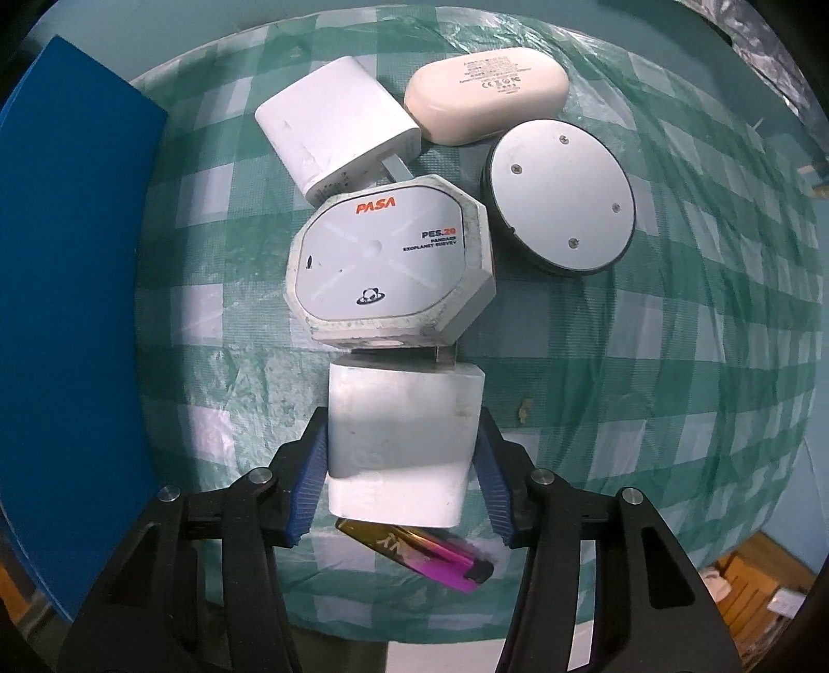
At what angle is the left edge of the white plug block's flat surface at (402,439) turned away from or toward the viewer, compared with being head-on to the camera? 5 degrees away from the viewer
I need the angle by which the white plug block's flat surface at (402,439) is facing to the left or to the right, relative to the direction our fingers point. 5 degrees to the left
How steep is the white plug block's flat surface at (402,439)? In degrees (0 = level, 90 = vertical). 2 degrees
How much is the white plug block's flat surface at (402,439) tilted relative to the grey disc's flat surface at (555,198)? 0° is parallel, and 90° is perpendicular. 2 degrees
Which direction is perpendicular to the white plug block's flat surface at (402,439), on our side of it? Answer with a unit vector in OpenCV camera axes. x=-0.05, y=0.06, z=-1.00
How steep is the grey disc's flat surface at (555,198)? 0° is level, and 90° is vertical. 0 degrees
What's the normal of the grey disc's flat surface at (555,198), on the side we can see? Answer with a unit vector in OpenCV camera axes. x=-0.01, y=0.08, z=-1.00
